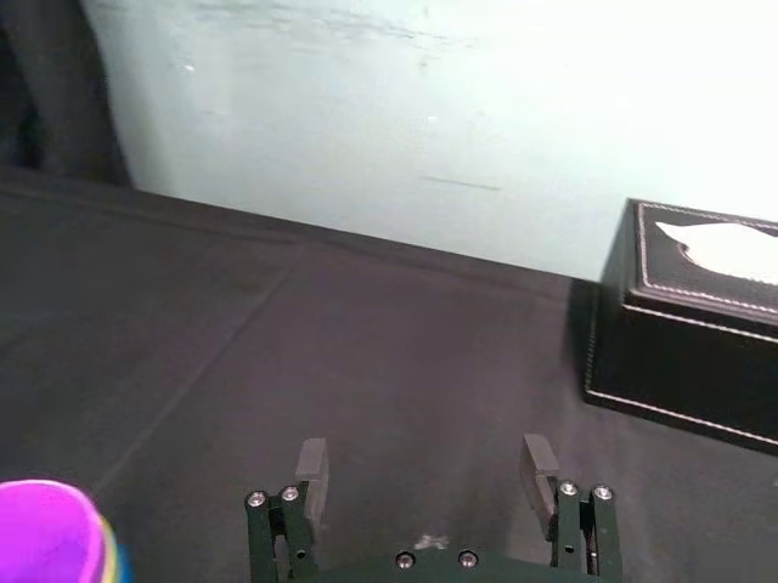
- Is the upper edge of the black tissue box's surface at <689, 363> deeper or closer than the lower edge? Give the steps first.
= Normal (right, down, forward): [-0.36, 0.57, -0.74]
Result: Closer.
